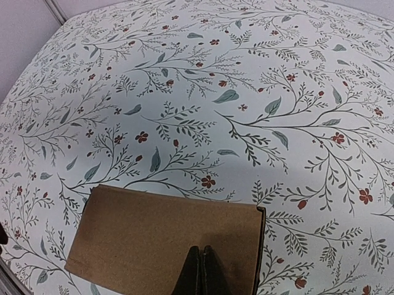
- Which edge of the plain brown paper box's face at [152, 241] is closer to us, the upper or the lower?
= lower
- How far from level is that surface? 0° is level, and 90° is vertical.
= 8 degrees
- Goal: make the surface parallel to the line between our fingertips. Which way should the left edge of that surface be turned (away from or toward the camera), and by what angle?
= turn it 7 degrees toward the camera
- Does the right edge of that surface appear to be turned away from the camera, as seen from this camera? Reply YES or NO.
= NO
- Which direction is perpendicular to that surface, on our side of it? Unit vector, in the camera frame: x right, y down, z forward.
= x=-0.14, y=-0.55, z=-0.83
